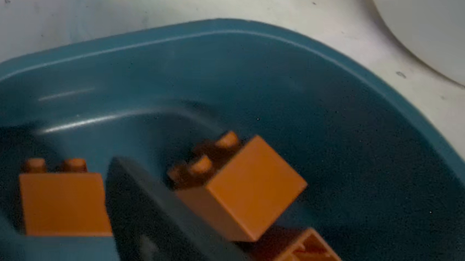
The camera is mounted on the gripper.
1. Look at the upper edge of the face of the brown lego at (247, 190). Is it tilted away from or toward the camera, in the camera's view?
away from the camera
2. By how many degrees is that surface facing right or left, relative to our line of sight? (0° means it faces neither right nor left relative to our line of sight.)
31° right
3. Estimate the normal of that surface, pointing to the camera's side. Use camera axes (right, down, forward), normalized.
[0.50, -0.24, -0.84]
